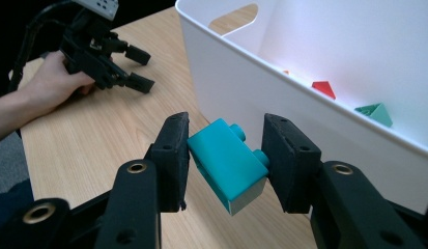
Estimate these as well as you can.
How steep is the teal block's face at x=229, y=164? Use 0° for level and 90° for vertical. 8 degrees
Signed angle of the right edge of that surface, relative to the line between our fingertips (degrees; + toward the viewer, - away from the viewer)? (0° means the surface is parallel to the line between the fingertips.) 5
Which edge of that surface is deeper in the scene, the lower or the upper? upper
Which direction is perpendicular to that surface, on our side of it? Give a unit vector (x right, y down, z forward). (-0.06, -0.54, -0.84)
